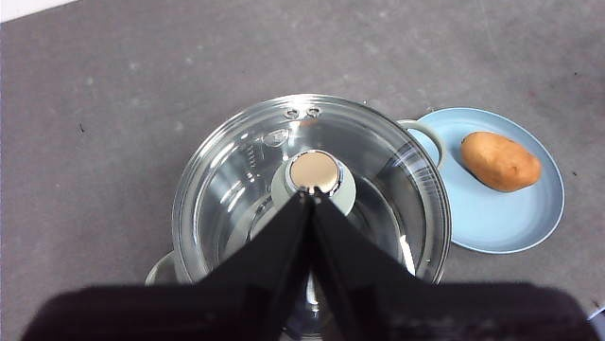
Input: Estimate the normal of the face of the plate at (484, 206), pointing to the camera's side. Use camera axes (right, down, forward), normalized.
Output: (-0.03, -0.47, -0.88)
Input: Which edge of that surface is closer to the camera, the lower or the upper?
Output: Lower
